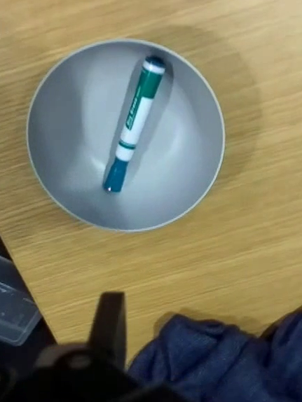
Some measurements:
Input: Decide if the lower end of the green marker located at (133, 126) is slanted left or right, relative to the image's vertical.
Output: Left
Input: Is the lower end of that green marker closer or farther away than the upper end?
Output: Farther away
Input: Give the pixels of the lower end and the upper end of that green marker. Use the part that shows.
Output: (110, 192) and (157, 57)
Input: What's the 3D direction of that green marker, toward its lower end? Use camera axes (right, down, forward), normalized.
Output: (-0.34, 0.84, 0.42)
